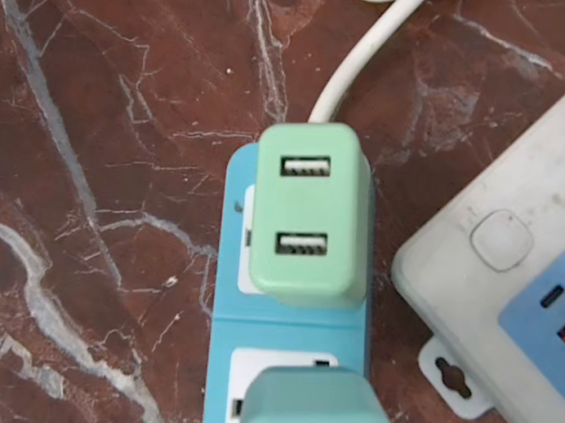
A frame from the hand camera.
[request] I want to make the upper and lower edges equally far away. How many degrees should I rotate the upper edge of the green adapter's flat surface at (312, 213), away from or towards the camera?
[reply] turn it 12° towards the camera
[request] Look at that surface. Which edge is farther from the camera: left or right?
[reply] the left edge
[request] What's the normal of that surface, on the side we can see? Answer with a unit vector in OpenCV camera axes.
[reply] [-0.21, -0.21, -0.96]
